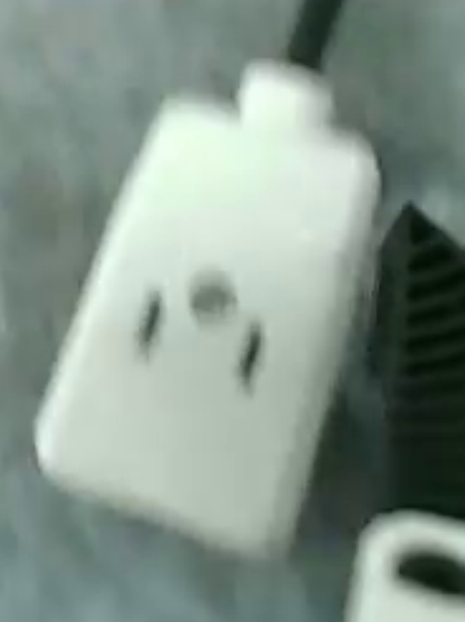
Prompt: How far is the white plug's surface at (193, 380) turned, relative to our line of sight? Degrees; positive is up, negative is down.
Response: 1

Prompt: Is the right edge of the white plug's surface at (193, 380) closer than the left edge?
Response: yes

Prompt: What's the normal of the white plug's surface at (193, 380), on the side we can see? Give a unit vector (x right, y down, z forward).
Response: x=-0.11, y=-0.08, z=-0.99

